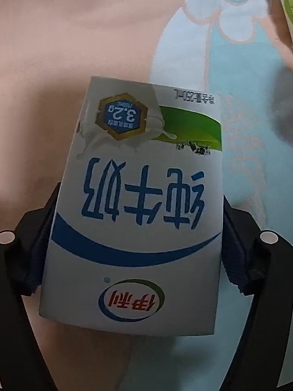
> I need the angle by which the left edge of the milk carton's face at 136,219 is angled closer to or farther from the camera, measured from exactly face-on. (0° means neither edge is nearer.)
Closer to the camera by 3 deg
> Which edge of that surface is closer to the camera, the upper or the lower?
The lower edge
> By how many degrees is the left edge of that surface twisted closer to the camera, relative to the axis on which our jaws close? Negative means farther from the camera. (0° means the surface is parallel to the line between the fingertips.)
2
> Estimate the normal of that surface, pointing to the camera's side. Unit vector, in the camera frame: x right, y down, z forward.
[0.08, -0.29, -0.95]
